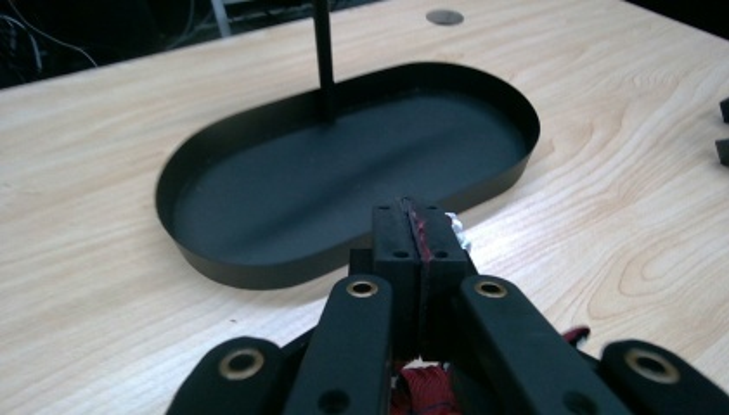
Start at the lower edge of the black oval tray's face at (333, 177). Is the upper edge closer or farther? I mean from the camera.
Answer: Farther.
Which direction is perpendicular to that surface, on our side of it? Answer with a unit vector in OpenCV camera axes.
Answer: (0.00, -0.64, -0.77)
